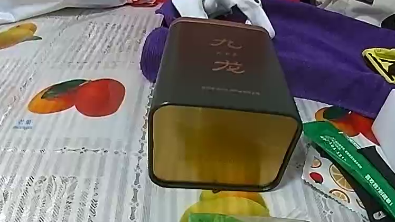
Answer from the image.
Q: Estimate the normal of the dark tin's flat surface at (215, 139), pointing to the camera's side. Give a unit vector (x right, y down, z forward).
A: x=-0.01, y=0.60, z=-0.80
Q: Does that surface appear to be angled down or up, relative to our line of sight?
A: Down.
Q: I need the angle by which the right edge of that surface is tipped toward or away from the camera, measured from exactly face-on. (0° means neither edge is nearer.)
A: Away by 3 degrees.
